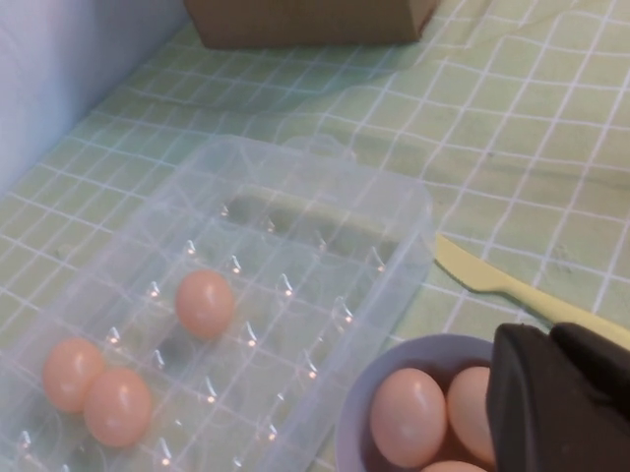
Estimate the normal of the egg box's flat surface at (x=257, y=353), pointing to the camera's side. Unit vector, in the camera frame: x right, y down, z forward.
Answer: x=-0.29, y=-0.63, z=-0.72
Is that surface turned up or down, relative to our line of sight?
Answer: Up
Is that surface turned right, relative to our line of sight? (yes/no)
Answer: No
